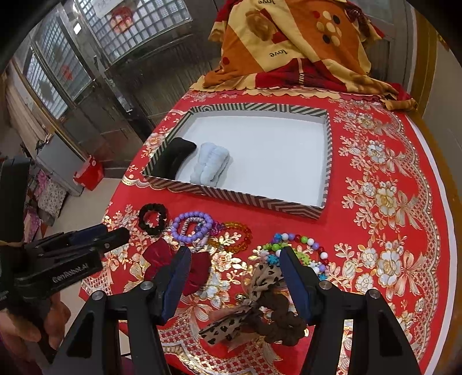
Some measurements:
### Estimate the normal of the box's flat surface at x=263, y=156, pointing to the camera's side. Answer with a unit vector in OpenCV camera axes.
[-0.26, -0.55, -0.80]

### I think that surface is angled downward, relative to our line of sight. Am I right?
no

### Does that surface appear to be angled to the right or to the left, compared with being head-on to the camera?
to the left

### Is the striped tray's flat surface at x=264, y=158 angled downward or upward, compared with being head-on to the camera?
upward

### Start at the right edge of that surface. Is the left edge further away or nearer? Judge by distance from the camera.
further away

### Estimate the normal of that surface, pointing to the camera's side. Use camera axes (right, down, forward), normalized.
[-0.26, -0.55, -0.80]

